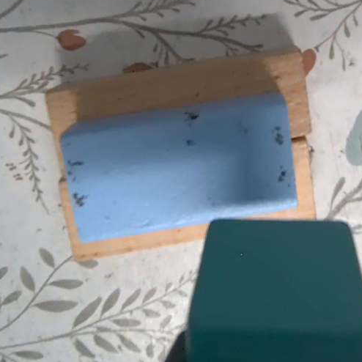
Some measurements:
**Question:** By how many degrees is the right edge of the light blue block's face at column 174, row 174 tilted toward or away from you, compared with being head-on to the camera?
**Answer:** Toward me by 6 degrees.

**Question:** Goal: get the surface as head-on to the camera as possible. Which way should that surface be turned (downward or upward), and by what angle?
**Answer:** Turn it upward by 20 degrees.

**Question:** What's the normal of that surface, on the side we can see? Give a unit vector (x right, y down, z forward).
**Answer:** [-0.09, 0.34, -0.93]

